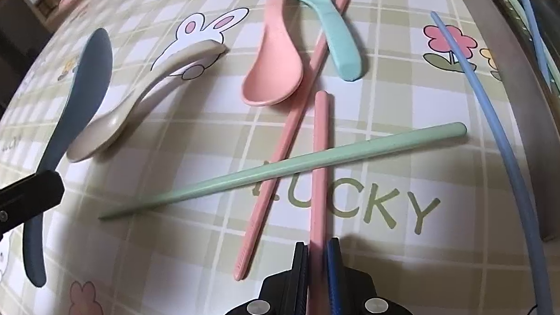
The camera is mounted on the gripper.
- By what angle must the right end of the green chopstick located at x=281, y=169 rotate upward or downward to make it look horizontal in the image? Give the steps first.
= Ends: right x=466, y=127; left x=99, y=217
Result: Turn it downward by 14 degrees
